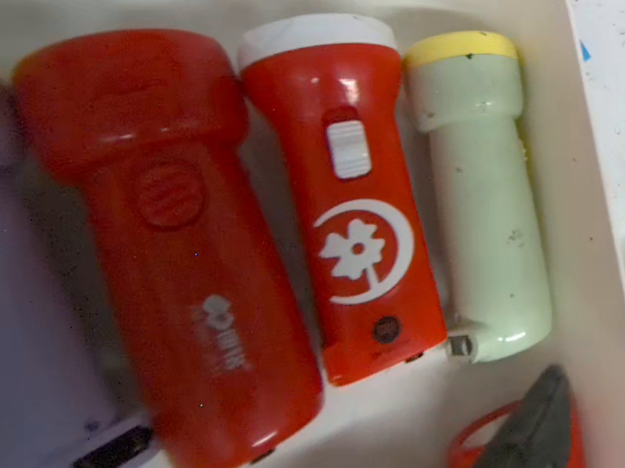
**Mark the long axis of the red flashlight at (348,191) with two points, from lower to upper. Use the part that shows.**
(388,369) and (309,14)

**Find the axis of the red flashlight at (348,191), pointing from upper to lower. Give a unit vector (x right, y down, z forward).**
(0.24, 0.97, -0.01)

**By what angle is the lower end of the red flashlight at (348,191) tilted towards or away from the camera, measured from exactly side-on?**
3 degrees towards the camera.

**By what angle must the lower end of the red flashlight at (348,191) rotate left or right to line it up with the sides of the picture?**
Turn it 13 degrees left.

